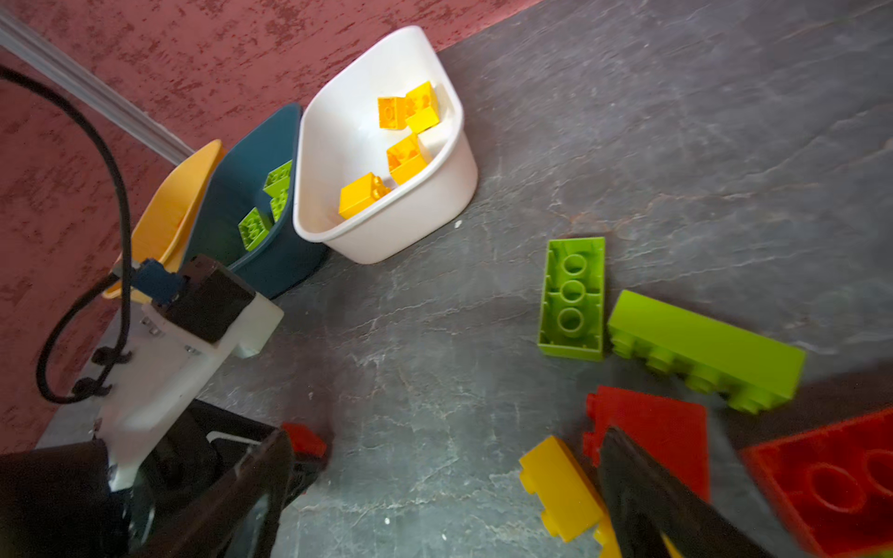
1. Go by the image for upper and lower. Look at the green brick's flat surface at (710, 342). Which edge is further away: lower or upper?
Upper.
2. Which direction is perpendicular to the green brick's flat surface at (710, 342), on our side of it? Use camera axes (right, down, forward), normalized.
x=-0.45, y=-0.42, z=-0.79
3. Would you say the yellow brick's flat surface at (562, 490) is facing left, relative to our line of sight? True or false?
True.
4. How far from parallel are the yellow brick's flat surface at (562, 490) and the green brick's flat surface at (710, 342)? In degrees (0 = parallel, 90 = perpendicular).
1 degree.
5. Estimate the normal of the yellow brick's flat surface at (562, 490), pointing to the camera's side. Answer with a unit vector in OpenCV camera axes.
x=-0.44, y=-0.44, z=-0.78
